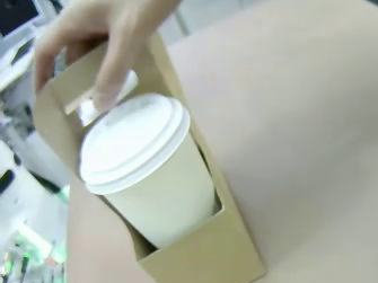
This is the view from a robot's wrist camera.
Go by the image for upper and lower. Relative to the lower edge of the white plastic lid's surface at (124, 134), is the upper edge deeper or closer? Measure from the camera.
deeper

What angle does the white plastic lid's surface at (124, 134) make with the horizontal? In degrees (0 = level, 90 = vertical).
7 degrees

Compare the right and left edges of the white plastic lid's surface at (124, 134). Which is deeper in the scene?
the left edge

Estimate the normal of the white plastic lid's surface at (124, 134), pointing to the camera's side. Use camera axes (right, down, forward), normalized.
[-0.40, -0.68, -0.61]

